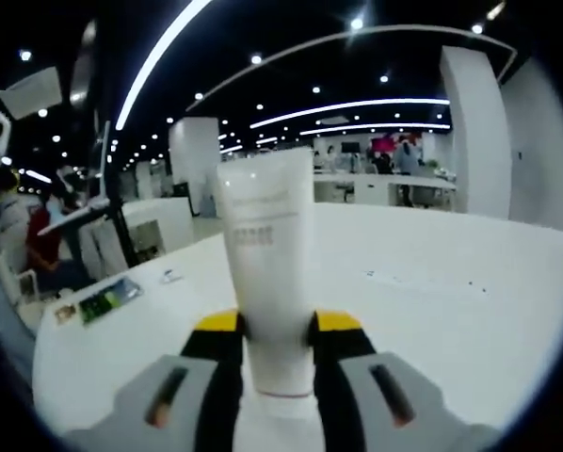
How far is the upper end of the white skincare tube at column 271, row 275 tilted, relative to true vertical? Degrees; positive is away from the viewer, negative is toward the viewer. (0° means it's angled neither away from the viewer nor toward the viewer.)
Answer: 8
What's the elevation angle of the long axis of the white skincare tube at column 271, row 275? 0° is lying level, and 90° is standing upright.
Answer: 81 degrees
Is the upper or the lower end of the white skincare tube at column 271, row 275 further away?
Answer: lower
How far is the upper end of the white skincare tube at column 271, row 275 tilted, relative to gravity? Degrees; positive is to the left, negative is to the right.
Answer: -1
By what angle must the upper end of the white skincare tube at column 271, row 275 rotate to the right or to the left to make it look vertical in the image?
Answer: turn it 7 degrees right
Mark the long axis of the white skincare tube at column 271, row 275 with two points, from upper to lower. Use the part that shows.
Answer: column 259, row 150 and column 287, row 398
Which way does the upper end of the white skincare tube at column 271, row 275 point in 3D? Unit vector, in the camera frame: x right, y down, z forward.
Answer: [-0.09, -0.99, -0.14]
